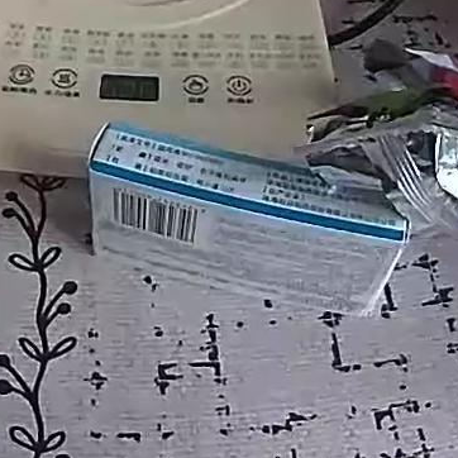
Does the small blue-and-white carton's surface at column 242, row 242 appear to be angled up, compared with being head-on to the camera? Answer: Nope
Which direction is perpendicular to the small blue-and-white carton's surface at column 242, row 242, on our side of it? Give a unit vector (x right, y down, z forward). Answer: [-0.23, 0.82, -0.52]
